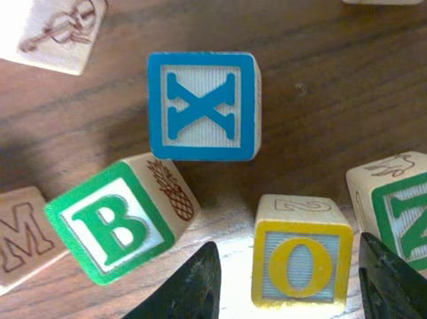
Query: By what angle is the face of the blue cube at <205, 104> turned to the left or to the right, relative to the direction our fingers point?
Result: 1° to the right
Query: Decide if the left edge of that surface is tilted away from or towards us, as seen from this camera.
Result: away from us
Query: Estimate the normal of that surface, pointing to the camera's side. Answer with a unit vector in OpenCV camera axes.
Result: [-0.21, 0.13, -0.97]
